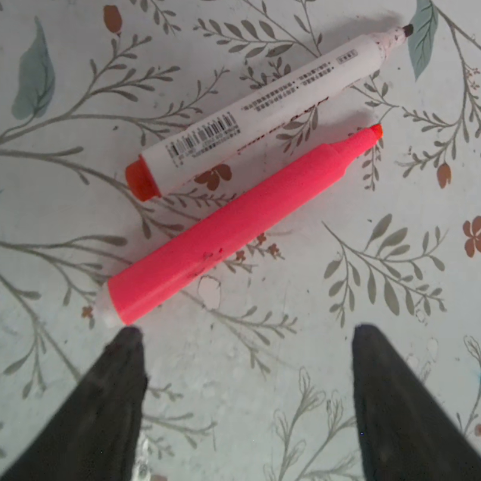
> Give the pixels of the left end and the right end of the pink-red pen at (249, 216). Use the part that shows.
(100, 313) and (381, 128)
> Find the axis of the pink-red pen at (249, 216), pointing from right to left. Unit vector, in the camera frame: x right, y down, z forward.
[-0.85, 0.51, -0.14]
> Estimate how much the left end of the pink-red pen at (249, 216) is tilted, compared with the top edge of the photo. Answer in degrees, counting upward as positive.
-33
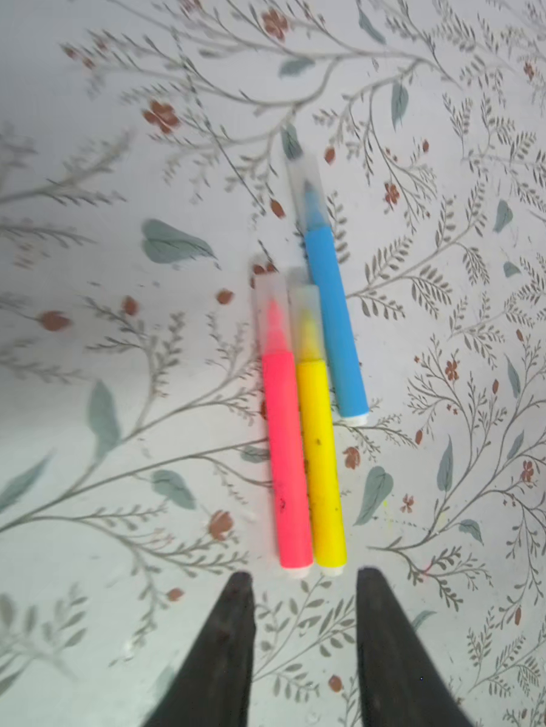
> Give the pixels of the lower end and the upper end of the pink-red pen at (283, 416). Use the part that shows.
(298, 571) and (269, 273)
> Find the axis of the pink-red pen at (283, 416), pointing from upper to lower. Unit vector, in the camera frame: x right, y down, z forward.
[0.10, 0.99, -0.09]
